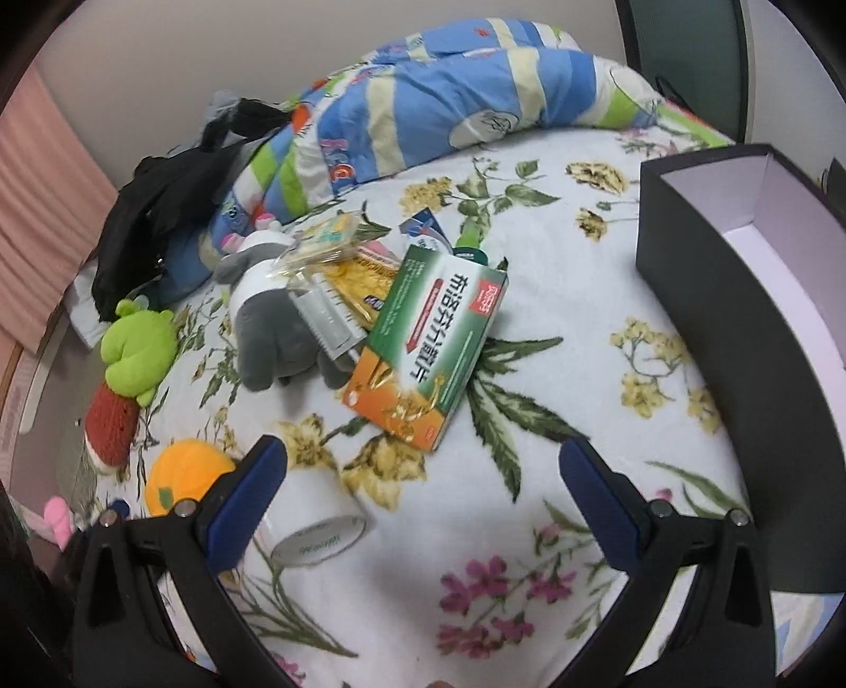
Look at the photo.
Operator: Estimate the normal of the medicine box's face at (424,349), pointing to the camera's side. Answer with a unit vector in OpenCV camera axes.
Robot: x=-0.34, y=-0.14, z=-0.93
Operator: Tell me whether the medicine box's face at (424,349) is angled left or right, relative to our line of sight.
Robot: Left.
